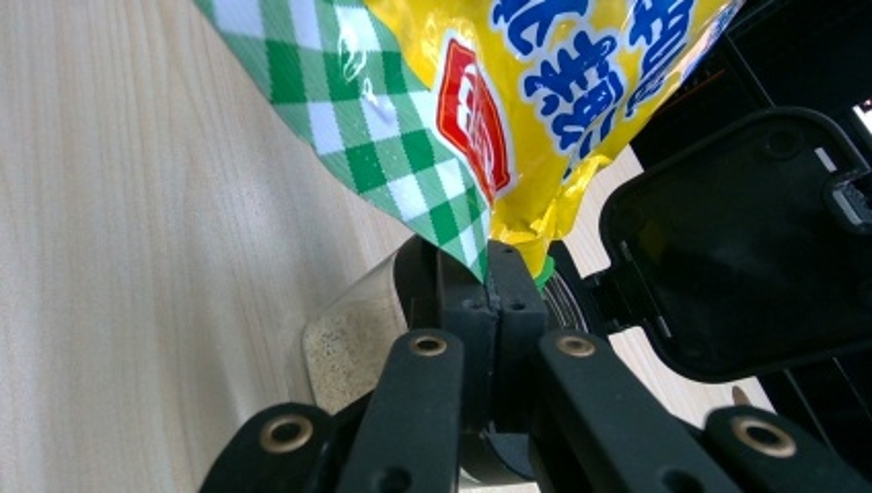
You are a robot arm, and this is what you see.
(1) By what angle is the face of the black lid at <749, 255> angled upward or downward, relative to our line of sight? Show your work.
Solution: Normal (right, down, forward): (-0.65, -0.01, -0.76)
Result: Down by 1°.
